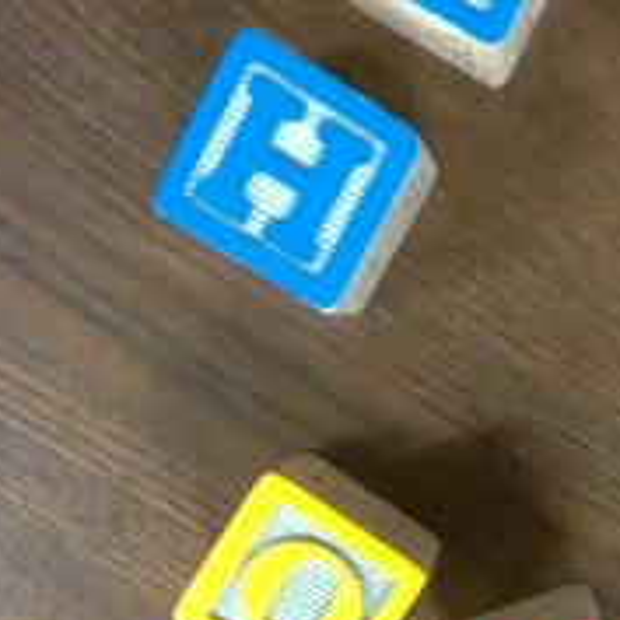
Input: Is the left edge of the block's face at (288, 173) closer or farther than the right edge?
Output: farther
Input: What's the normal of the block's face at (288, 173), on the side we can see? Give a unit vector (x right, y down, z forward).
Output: [-0.18, -0.02, -0.98]
